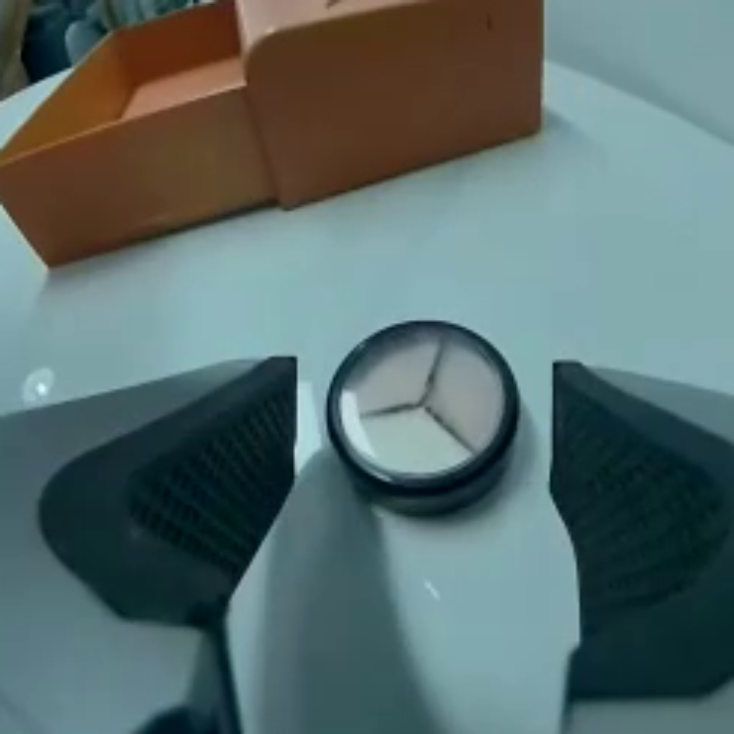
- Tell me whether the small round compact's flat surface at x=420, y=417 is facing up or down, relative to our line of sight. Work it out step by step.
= Normal (right, down, forward): (-0.15, -0.50, -0.85)
Result: up
